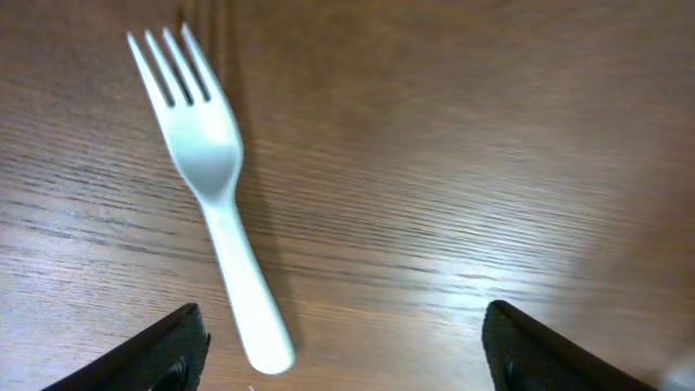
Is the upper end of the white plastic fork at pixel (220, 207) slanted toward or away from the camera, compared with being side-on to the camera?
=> toward
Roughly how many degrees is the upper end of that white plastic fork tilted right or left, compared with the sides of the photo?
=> left by 18°
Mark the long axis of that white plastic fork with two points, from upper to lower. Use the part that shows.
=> (163, 27) and (275, 374)
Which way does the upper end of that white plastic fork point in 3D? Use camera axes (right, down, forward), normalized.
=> (-0.11, -0.88, -0.46)
